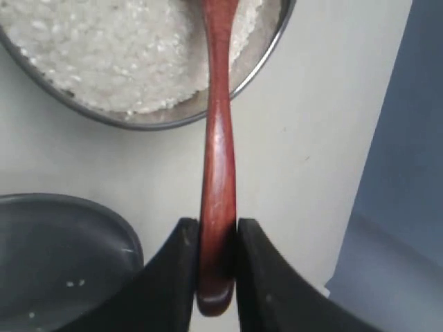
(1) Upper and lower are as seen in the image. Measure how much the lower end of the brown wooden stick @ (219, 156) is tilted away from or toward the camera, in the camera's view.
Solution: 12 deg toward
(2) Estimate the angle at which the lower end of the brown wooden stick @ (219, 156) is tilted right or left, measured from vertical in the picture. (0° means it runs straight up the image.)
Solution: 0 deg
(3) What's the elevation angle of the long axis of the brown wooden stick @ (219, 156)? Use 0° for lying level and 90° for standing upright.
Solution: 33 deg
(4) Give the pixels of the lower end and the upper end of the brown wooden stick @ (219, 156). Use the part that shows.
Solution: (218, 315) and (219, 0)
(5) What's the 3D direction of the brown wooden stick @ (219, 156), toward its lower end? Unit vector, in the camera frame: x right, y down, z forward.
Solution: (0.00, 0.99, -0.15)
